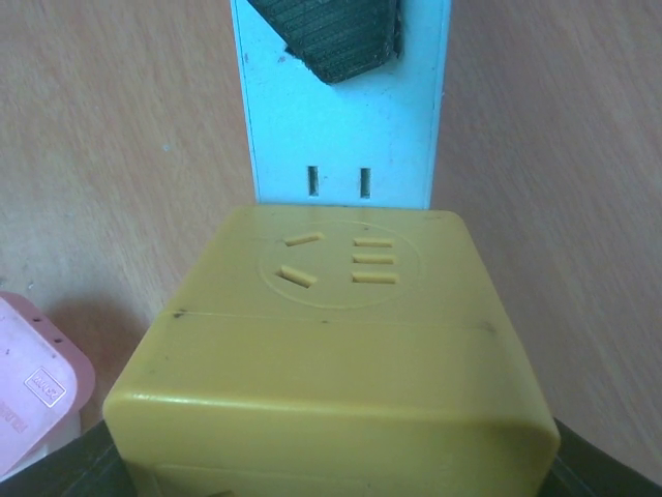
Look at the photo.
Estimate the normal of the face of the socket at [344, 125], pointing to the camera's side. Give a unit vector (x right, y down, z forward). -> x=-0.10, y=0.51, z=-0.86
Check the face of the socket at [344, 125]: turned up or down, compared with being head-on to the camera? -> Down
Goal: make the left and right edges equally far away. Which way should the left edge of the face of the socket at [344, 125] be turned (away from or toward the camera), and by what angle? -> Turn it toward the camera by 4°
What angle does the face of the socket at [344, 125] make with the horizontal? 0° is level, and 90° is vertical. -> 40°
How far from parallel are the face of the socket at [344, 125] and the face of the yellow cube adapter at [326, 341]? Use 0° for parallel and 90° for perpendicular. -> 88°
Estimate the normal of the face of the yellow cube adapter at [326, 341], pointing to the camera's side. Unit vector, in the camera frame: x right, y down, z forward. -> x=0.00, y=-0.84, z=-0.55
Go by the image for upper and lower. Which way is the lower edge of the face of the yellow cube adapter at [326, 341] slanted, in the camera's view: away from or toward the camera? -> Toward
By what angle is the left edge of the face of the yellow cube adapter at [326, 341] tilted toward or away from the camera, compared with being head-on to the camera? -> 0°
